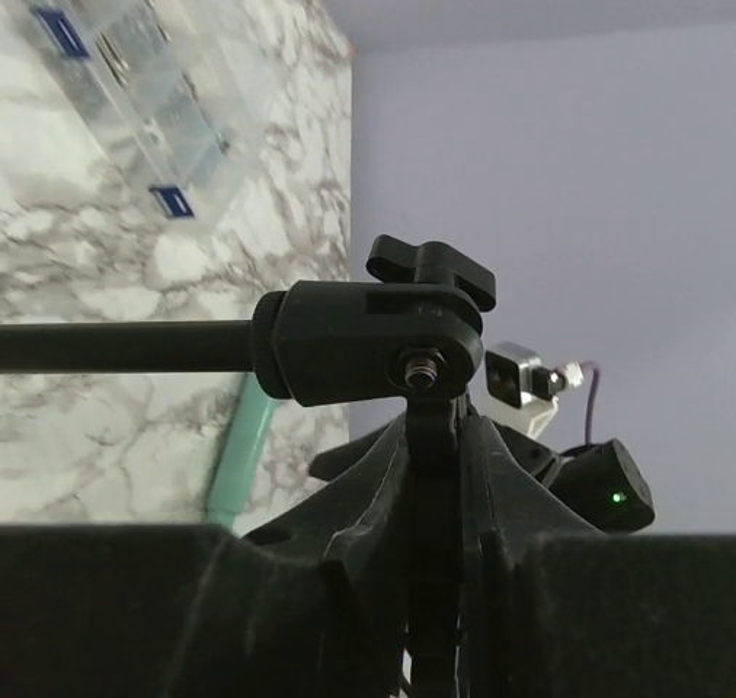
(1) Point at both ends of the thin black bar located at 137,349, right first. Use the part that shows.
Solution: 250,347 and 0,352
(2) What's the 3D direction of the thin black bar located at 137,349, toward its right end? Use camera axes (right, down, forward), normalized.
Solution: [0.97, -0.02, -0.26]
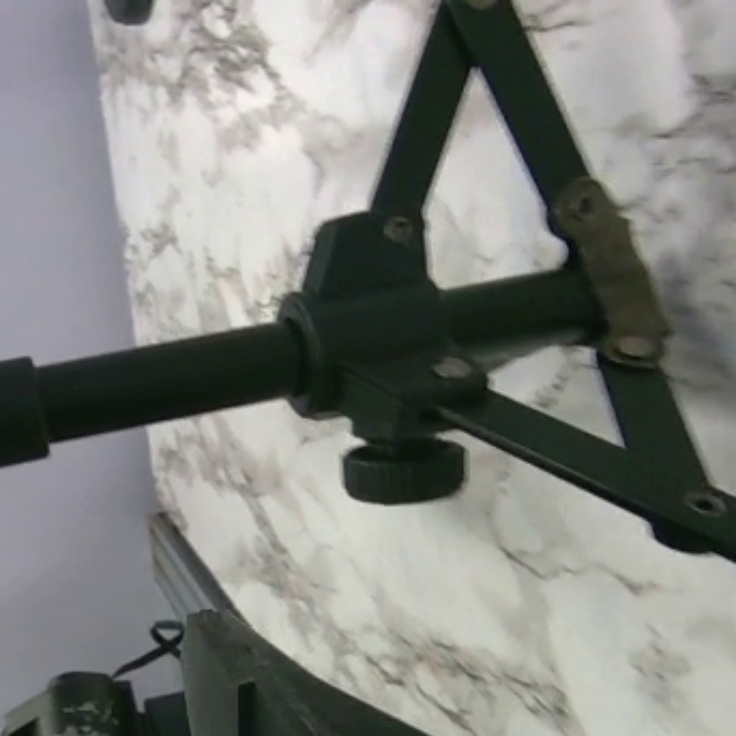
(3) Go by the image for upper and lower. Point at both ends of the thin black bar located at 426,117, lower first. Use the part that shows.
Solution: 396,215 and 461,7
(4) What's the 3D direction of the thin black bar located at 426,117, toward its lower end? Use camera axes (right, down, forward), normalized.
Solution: [-0.25, 0.93, -0.27]
